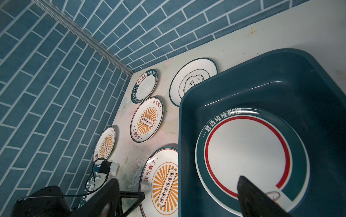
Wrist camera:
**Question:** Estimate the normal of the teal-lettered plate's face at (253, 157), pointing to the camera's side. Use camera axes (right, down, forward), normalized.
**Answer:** (-0.60, -0.41, -0.69)

